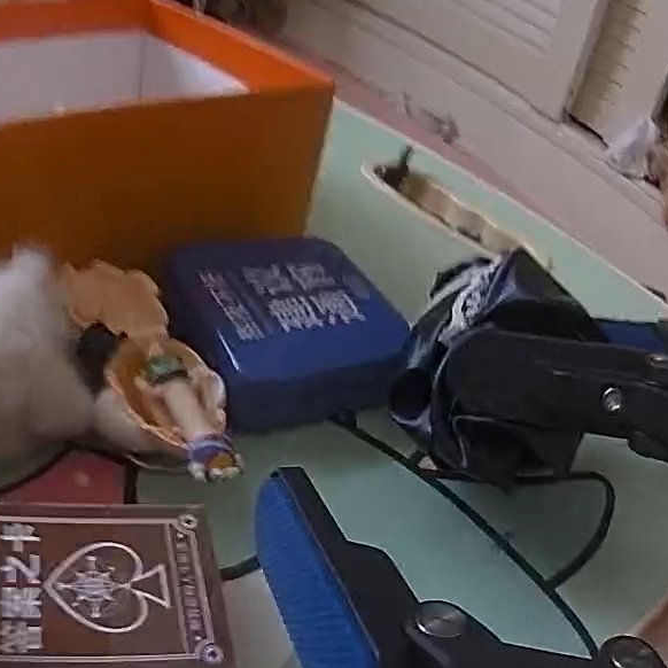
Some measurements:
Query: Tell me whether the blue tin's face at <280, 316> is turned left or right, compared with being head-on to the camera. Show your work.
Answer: Normal (right, down, forward): [0.28, -0.75, -0.59]
Result: Right
